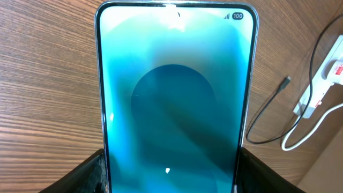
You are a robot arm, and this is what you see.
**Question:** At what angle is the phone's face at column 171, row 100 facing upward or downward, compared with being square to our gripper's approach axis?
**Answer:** 13° up

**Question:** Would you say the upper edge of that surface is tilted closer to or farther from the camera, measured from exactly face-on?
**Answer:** closer

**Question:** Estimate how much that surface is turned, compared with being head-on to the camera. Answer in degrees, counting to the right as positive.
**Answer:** 2

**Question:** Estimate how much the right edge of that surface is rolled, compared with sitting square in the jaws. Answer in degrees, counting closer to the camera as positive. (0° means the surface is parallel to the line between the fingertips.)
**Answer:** -2

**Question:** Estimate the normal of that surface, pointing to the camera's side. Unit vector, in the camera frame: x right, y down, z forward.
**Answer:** x=0.04, y=0.23, z=-0.97

